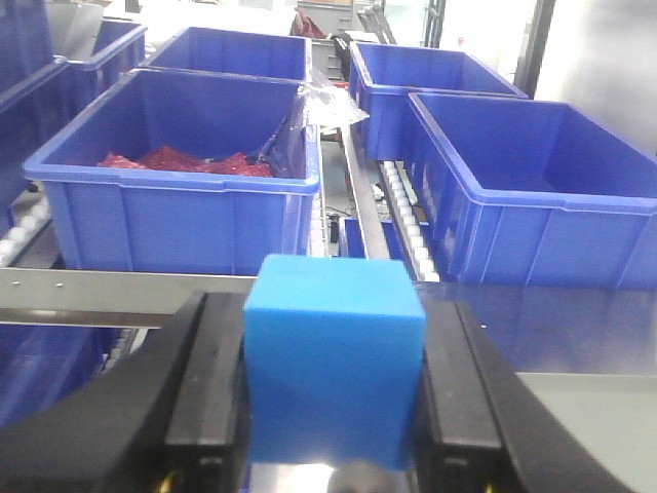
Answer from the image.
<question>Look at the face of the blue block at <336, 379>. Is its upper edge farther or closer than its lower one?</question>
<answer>closer</answer>
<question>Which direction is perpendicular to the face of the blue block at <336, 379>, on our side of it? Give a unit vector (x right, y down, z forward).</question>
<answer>(-0.02, 0.53, -0.85)</answer>
